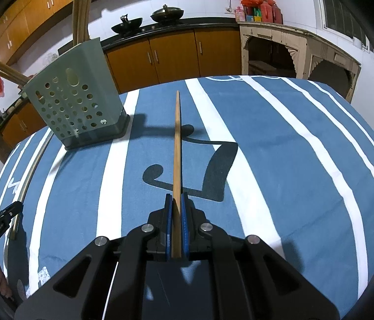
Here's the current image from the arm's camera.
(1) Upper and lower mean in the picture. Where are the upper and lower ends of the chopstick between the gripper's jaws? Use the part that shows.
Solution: column 177, row 90 and column 176, row 257
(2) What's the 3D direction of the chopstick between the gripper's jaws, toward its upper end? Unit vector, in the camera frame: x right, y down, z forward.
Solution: [-0.03, -0.76, 0.65]
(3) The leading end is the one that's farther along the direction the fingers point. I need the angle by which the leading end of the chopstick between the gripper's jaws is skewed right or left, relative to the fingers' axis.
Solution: 1 degree right
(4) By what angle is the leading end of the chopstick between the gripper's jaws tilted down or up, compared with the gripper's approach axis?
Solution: 35 degrees up
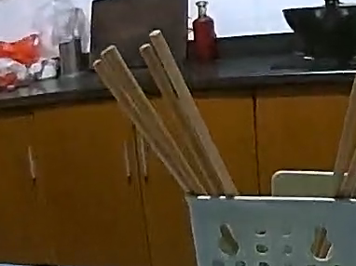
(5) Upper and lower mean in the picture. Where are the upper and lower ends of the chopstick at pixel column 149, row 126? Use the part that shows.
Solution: column 101, row 52 and column 199, row 199
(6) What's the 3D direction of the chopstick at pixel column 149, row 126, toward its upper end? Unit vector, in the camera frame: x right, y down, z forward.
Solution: [-0.54, -0.80, -0.26]
